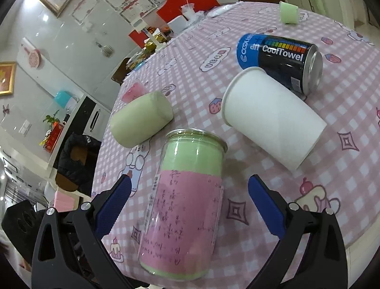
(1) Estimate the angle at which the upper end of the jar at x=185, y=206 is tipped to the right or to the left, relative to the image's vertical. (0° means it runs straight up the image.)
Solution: 12 degrees right
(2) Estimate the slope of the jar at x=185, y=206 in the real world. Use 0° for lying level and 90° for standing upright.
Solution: 1 degree
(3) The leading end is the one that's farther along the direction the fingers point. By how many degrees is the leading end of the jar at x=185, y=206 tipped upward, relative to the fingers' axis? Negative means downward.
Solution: 46
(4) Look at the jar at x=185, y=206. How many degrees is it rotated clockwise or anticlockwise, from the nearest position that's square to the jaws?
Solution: 15 degrees clockwise
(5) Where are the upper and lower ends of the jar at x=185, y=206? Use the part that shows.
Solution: x=200, y=129 and x=168, y=279
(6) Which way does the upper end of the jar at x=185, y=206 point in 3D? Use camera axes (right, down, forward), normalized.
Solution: (0.19, -0.88, 0.43)
